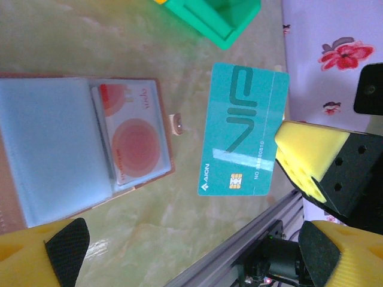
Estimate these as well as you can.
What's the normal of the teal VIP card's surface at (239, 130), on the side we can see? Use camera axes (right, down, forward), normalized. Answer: x=0.21, y=0.22, z=-0.95
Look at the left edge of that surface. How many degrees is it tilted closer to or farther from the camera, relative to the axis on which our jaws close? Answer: 13° closer to the camera.
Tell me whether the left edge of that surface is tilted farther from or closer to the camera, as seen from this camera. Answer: Closer to the camera.
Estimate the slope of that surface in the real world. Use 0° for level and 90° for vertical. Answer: 42°.
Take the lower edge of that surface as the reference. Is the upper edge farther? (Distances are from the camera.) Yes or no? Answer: No.
